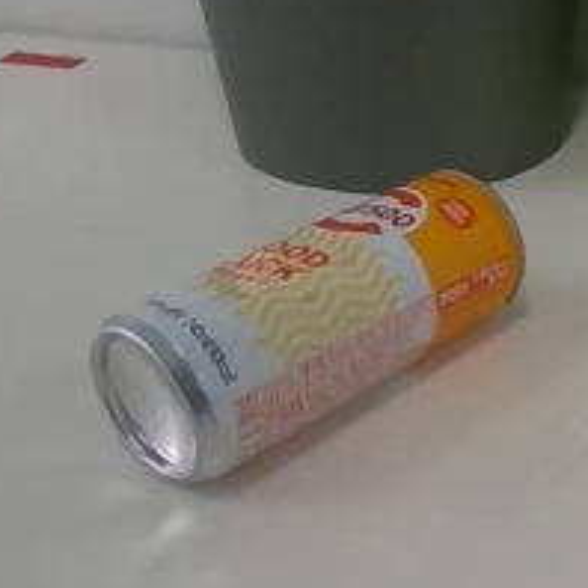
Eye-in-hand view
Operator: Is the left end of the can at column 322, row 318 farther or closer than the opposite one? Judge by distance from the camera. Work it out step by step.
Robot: Ends: left column 119, row 431; right column 510, row 212
Axis, right to left (right, down, forward): (-0.73, 0.41, -0.54)
Result: closer
